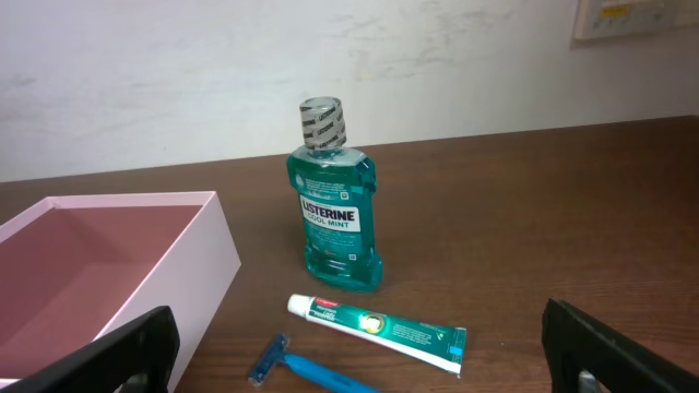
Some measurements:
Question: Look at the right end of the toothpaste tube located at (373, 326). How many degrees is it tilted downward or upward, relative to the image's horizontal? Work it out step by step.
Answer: Ends: right (463, 353); left (288, 301)
Result: 17° down.

